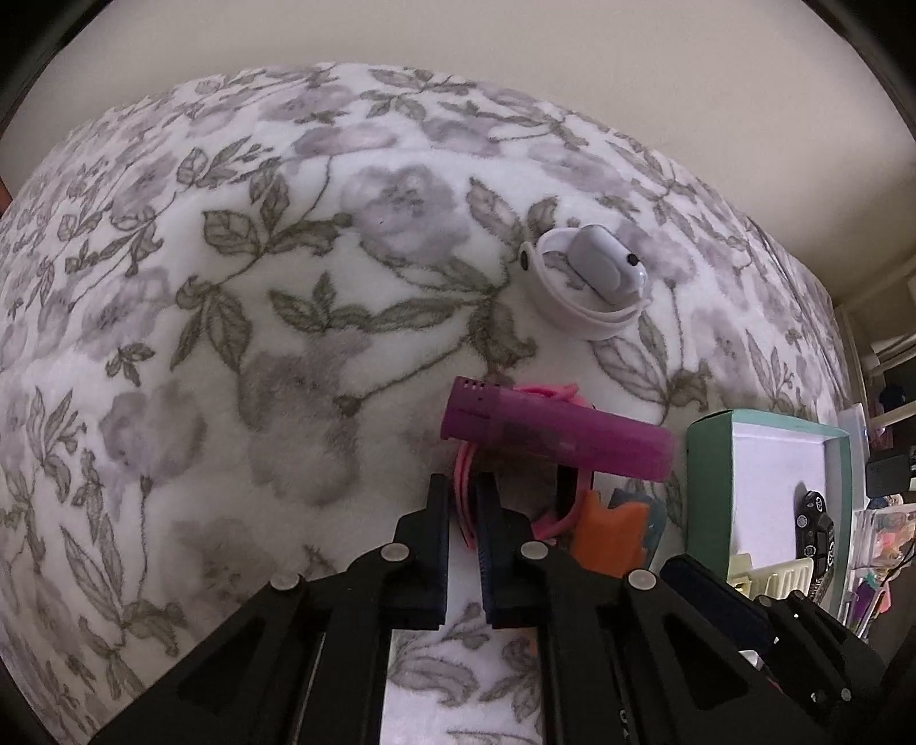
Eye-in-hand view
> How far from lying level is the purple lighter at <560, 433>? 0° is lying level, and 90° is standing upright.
7 deg
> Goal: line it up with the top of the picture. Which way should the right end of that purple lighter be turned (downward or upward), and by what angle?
Turn it 13 deg upward
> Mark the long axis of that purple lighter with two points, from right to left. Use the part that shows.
<673, 459> and <446, 405>
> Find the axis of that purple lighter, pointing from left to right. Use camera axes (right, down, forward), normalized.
(0.97, 0.23, -0.04)
